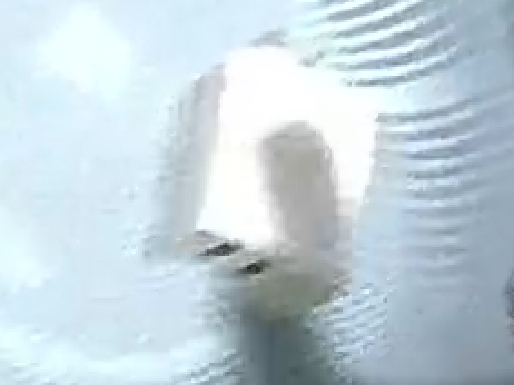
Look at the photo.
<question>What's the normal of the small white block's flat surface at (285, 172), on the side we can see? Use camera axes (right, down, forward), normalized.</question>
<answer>(0.53, -0.29, -0.79)</answer>
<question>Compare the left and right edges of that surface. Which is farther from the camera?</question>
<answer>right</answer>
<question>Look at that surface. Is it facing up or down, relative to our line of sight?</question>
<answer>up</answer>
